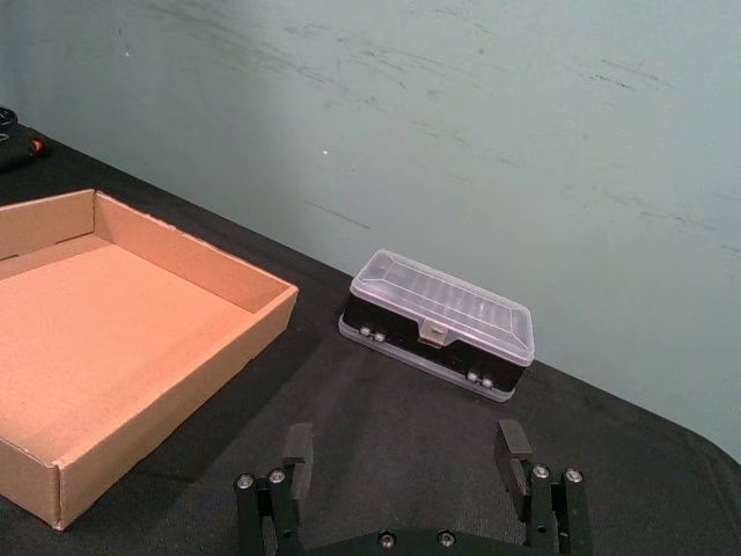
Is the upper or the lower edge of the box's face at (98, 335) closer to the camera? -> Lower.
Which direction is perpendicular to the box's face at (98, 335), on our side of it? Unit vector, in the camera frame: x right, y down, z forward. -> [0.32, -0.84, -0.44]
